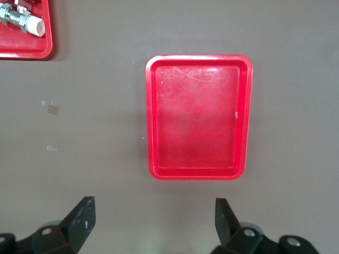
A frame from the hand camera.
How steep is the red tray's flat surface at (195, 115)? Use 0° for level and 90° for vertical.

0°

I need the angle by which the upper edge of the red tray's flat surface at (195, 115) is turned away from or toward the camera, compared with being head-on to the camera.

10° toward

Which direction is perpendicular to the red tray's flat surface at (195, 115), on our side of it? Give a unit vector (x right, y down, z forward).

[-0.04, 0.23, -0.97]

